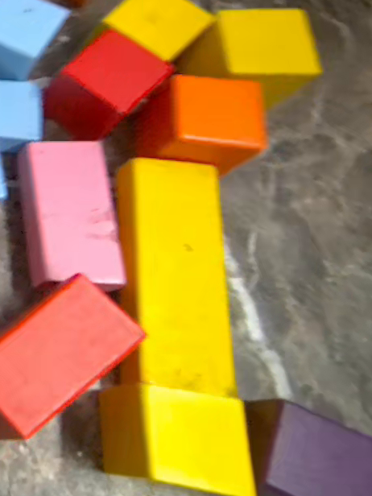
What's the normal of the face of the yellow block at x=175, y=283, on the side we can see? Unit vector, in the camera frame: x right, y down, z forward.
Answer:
[0.50, -0.30, -0.81]
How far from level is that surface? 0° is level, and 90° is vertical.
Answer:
1°
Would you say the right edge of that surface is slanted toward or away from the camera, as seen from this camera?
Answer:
away
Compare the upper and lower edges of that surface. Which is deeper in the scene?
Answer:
upper
